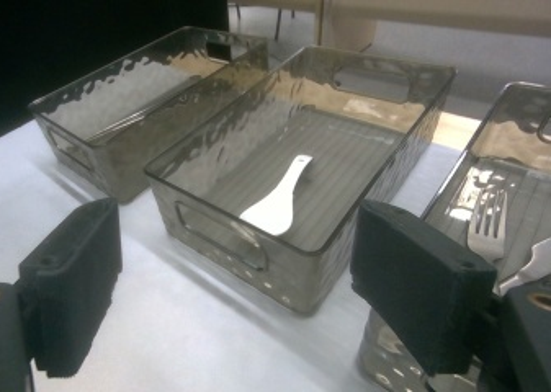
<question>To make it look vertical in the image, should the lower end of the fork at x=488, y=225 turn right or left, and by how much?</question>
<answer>turn it right by 6 degrees</answer>
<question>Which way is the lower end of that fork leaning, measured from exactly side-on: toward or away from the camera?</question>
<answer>toward the camera</answer>
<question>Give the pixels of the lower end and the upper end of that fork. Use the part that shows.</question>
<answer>x=485, y=261 and x=492, y=189</answer>
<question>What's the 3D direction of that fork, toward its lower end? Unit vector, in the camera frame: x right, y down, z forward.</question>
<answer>[-0.41, 0.63, -0.66]</answer>
